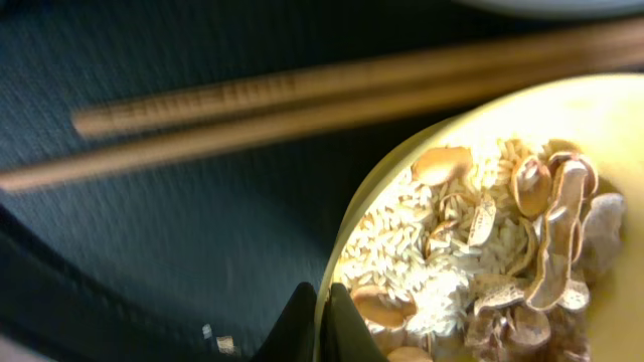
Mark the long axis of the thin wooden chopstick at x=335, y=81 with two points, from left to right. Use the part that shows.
x=75, y=126 and x=643, y=30
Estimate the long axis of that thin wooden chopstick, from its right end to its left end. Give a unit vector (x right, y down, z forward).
x=-0.99, y=0.13, z=0.11
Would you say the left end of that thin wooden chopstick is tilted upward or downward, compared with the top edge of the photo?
downward
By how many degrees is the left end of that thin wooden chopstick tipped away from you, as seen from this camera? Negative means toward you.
2
